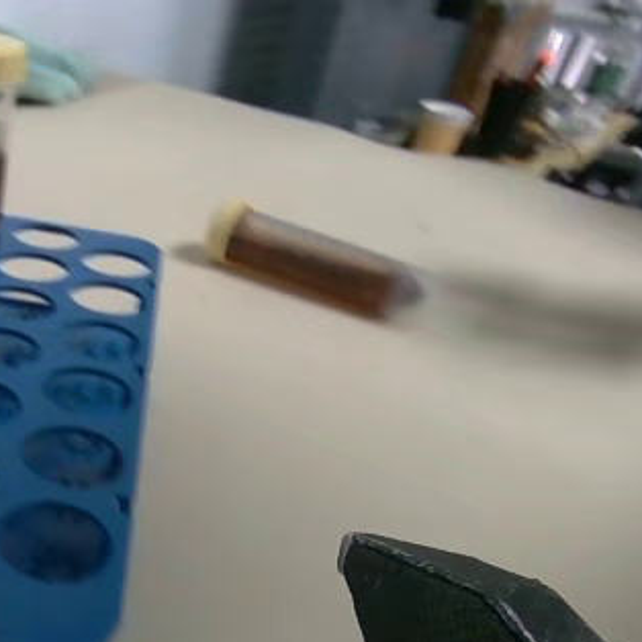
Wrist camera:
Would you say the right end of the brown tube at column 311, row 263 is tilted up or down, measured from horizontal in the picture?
down
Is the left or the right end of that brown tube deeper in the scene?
left
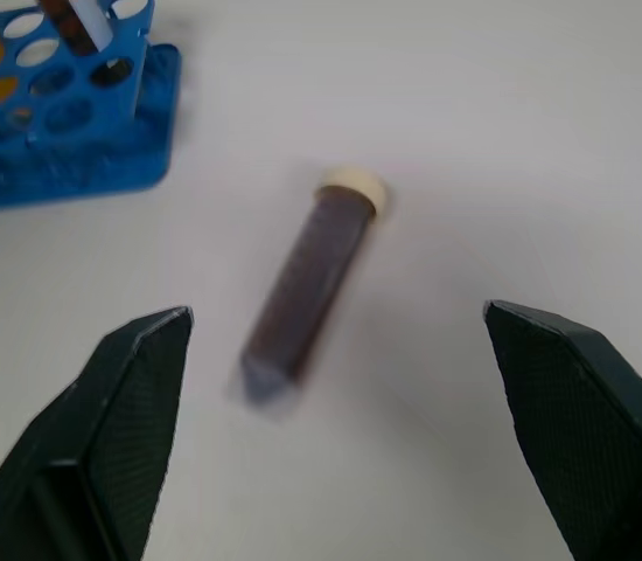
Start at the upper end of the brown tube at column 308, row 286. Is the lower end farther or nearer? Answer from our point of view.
nearer
